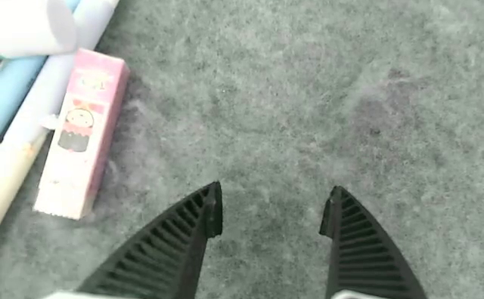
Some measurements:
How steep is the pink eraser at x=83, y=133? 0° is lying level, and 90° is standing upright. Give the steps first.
Ends: lower x=59, y=216; upper x=106, y=54
Axis, upper to lower (right, down, forward): x=-0.24, y=0.97, z=-0.04
Up: x=0.13, y=-0.10, z=-0.99
Result: 5 deg.
